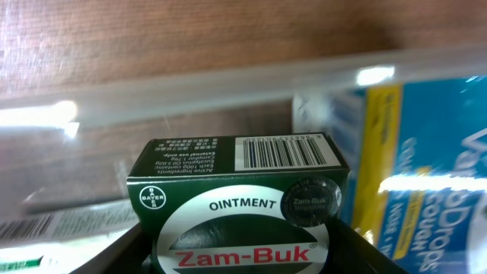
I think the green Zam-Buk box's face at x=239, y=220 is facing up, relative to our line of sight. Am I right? No
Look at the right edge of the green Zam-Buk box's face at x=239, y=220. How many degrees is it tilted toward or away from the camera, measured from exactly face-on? Away by 1°
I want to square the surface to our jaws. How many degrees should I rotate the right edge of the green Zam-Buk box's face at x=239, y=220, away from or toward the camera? Turn it toward the camera by 2°
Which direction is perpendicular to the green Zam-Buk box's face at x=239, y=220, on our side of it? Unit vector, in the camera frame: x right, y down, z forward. x=0.03, y=0.34, z=-0.94
